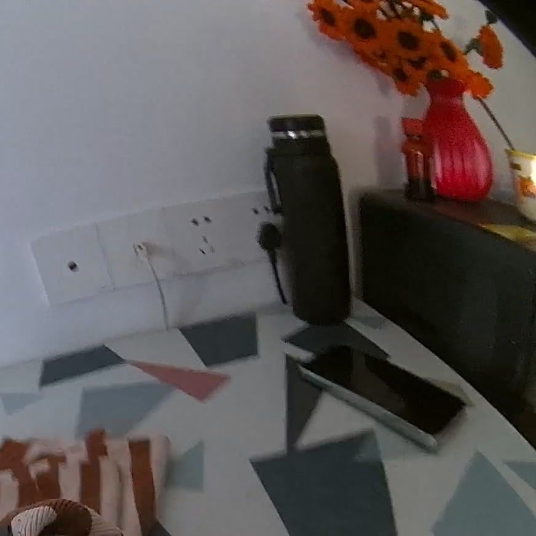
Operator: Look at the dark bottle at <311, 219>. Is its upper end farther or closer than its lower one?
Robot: closer
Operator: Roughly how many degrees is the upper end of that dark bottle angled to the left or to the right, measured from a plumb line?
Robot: 1 degree left
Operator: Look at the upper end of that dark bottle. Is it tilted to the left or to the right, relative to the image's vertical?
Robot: left
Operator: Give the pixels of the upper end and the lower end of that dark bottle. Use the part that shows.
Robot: <290, 116> and <321, 324>
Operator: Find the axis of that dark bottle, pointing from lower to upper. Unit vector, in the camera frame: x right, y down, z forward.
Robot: (-0.10, -0.96, -0.27)
